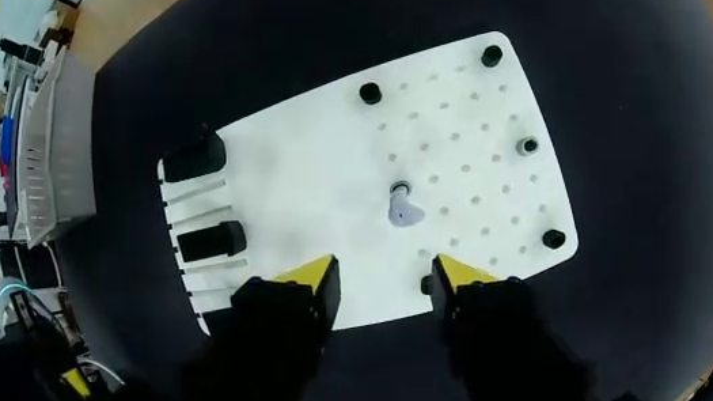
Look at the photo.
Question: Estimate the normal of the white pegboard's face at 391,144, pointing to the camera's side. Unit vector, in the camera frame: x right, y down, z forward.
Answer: x=-0.22, y=0.05, z=-0.97

